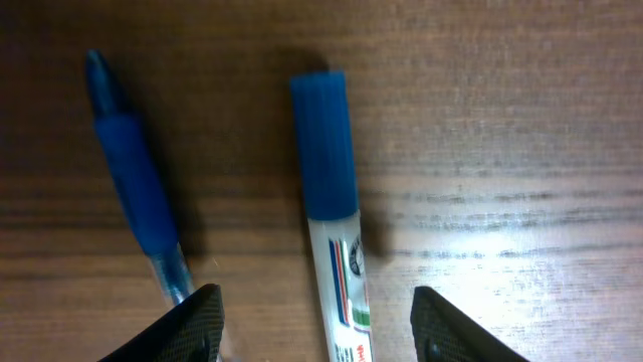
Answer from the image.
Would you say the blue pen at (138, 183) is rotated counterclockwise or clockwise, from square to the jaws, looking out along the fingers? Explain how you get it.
Ends: upper (89, 50); lower (183, 300)
Axis, lower to upper (right, down, forward): [-0.19, -0.94, -0.29]
Fingers: [0.00, -0.42, 0.91]
Result: CCW
